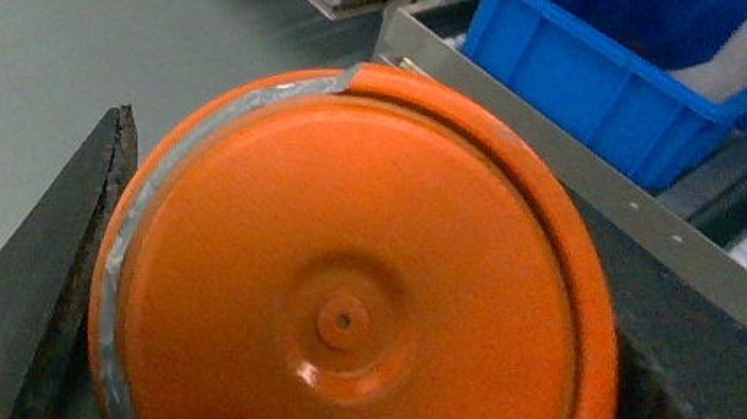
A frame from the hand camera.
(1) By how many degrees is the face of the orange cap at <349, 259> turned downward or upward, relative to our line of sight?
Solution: Down by 16°
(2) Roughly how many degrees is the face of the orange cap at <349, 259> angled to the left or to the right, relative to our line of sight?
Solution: Right by 8°
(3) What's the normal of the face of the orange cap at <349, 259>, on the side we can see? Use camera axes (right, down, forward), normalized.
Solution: [0.16, 0.21, -0.96]
